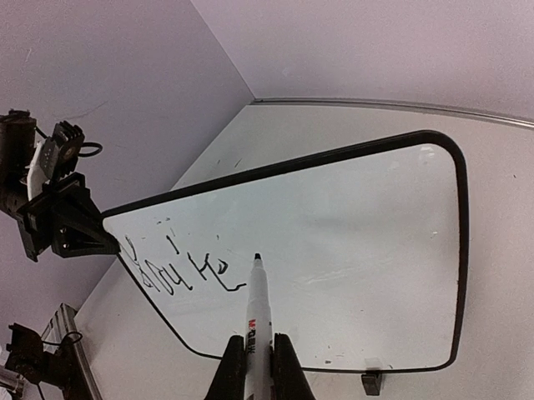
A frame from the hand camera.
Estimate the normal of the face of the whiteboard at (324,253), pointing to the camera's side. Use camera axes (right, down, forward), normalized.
(-0.34, 0.49, -0.81)

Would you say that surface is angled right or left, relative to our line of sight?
left

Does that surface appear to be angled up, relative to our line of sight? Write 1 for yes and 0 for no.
0

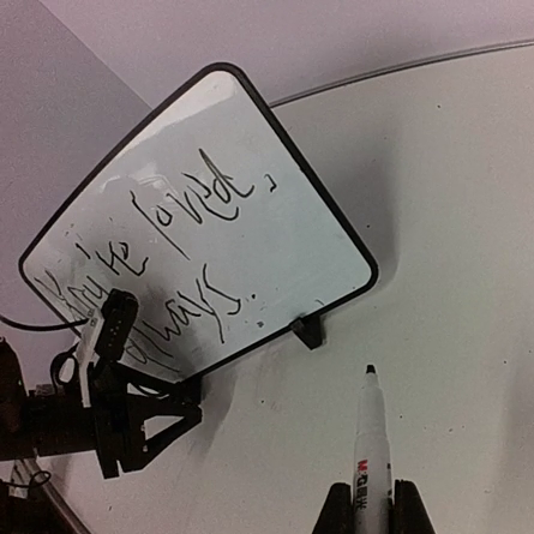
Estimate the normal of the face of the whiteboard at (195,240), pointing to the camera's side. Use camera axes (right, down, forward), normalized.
(-0.16, 0.52, -0.84)

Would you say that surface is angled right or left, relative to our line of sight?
left

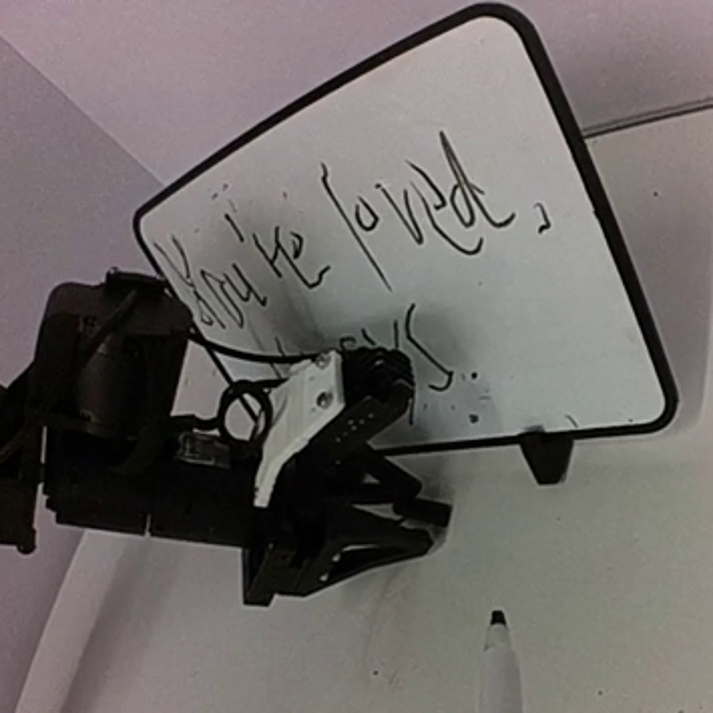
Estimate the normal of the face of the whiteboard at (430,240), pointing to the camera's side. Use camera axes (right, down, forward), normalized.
(-0.54, 0.55, -0.64)

